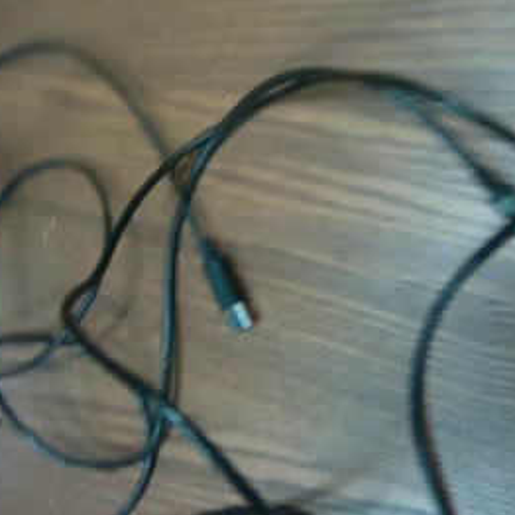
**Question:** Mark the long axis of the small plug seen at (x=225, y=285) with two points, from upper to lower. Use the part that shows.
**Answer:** (x=205, y=240) and (x=245, y=330)

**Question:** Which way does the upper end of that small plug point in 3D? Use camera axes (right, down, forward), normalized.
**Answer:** x=-0.42, y=-0.89, z=0.17

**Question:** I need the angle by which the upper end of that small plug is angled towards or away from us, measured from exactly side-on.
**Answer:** away from us by 9°

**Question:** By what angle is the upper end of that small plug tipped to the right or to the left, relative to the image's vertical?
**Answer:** to the left by 24°

